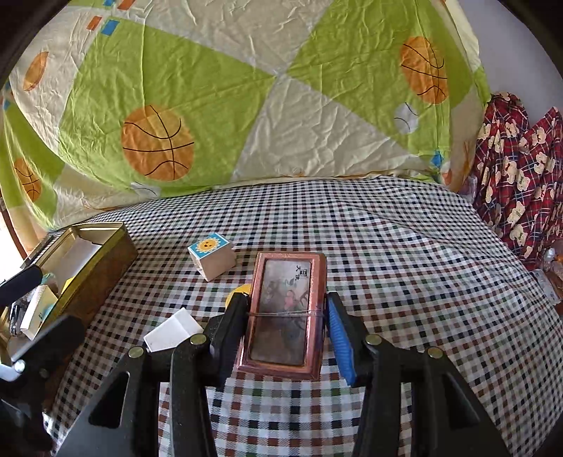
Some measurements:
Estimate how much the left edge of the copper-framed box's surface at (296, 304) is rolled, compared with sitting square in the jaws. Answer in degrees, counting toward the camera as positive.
-9
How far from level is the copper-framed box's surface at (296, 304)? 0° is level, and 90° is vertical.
21°
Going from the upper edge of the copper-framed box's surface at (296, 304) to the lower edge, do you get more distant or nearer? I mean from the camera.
nearer
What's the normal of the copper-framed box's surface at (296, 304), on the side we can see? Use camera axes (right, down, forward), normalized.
[-0.17, -0.58, -0.79]
